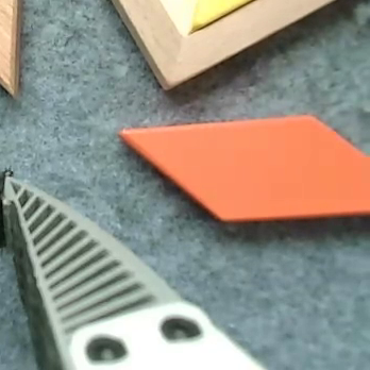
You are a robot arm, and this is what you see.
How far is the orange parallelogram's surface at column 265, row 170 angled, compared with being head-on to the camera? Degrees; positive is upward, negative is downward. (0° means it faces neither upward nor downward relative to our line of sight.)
0

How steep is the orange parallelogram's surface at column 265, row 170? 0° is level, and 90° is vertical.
1°.

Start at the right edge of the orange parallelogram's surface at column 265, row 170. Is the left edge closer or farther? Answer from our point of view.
Closer.

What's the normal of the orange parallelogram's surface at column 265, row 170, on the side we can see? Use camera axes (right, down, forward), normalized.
[0.15, 0.04, -0.99]

